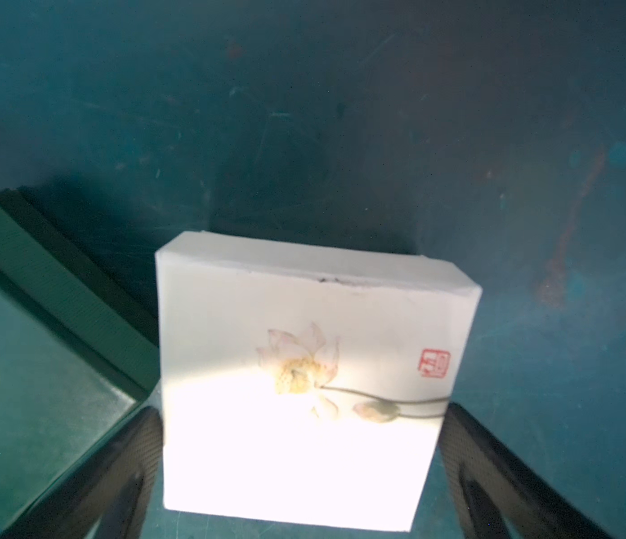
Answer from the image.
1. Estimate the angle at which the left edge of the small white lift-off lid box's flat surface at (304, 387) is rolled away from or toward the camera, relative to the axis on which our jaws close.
Away from the camera by 1 degree
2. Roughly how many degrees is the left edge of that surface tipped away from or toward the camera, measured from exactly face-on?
Toward the camera by 1 degree
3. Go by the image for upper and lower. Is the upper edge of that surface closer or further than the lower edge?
Closer
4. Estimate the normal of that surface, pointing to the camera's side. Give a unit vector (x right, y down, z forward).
x=0.04, y=0.29, z=-0.95
